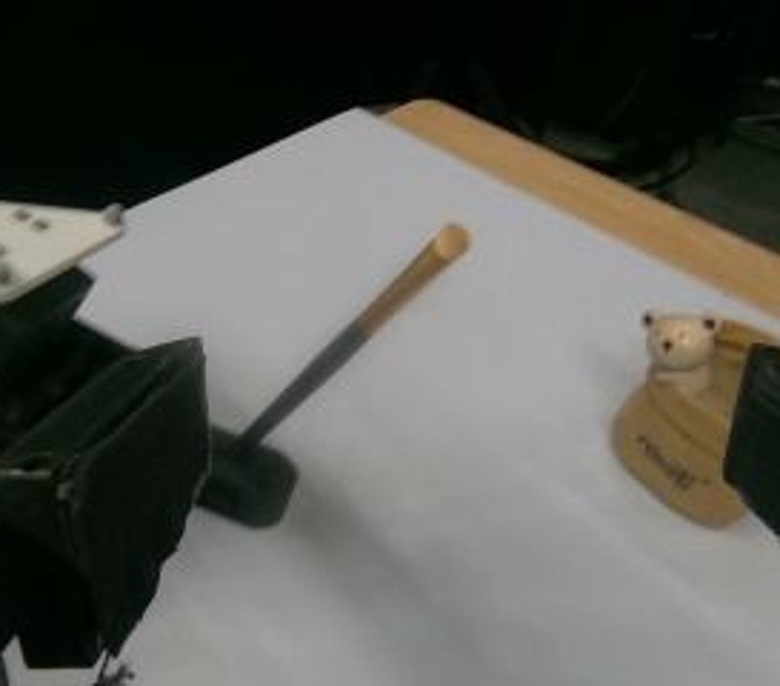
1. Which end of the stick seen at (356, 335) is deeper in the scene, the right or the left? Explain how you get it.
Ends: left (244, 444); right (465, 228)
Axis, right to left (right, down, forward): (-0.62, 0.57, 0.53)
Result: Left.
